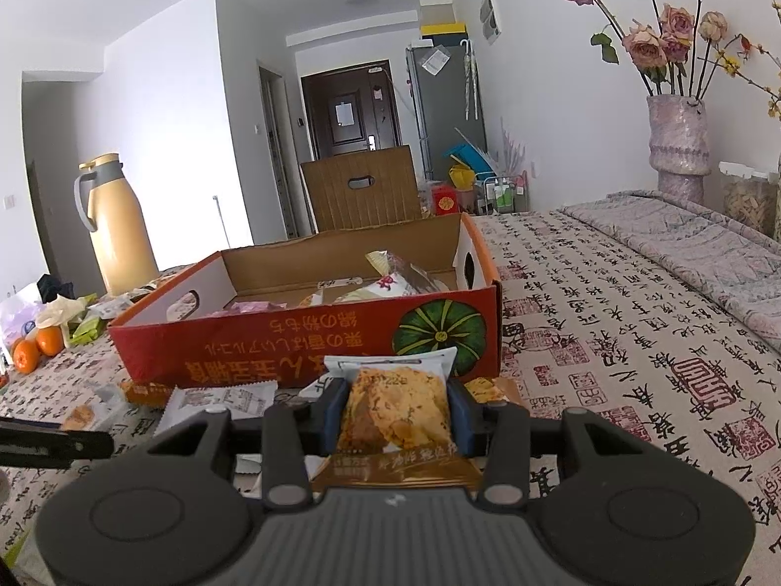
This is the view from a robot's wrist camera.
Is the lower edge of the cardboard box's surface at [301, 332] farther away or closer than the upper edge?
Farther away.
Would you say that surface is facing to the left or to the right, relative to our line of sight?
Left.
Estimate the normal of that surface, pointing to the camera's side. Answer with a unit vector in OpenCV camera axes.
[-0.09, 0.43, -0.90]
